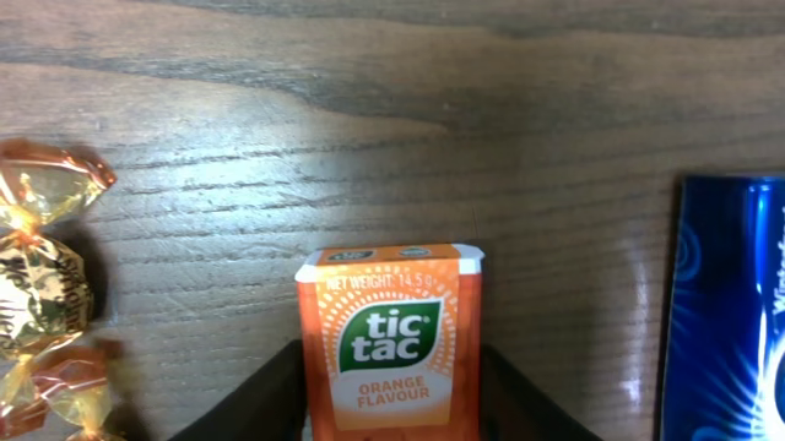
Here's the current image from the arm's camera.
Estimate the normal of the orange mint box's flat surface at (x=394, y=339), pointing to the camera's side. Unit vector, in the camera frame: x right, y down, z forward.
(0.04, 0.15, -0.99)
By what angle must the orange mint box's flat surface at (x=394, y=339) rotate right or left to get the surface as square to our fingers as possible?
Turn it 5° left
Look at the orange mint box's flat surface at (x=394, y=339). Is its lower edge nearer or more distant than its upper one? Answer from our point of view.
More distant
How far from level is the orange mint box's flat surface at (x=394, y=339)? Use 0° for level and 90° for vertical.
2°
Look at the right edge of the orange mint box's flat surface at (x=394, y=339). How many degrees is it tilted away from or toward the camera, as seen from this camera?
3° away from the camera
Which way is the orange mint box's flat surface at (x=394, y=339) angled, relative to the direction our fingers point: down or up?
Up
